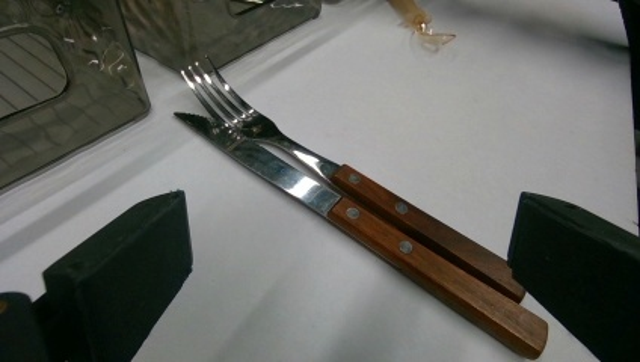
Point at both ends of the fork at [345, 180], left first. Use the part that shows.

[178, 77] and [526, 292]

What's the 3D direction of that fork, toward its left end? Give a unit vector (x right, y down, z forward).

x=-0.79, y=-0.50, z=0.36

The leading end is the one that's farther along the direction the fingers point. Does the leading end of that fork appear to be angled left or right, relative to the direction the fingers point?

Left.

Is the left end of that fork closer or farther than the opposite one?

Farther.

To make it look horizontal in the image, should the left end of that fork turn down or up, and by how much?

Turn it 32 deg down.

